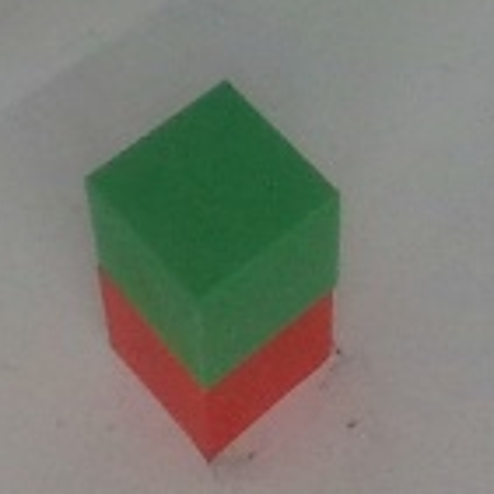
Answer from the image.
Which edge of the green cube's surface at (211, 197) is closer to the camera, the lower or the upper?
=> Lower.
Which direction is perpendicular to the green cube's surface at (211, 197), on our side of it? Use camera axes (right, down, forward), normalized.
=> [-0.01, -0.46, -0.89]
